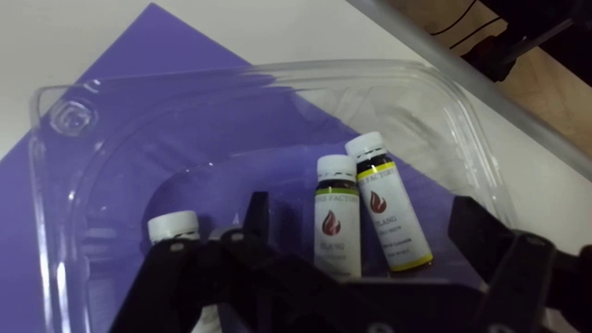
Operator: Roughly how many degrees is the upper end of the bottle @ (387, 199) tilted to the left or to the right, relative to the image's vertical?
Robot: left by 19°
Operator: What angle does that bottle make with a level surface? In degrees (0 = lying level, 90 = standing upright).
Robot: 4°
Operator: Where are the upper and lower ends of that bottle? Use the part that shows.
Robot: (364, 134) and (411, 269)
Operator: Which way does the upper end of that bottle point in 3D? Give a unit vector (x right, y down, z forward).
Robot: [-0.26, -0.93, 0.27]
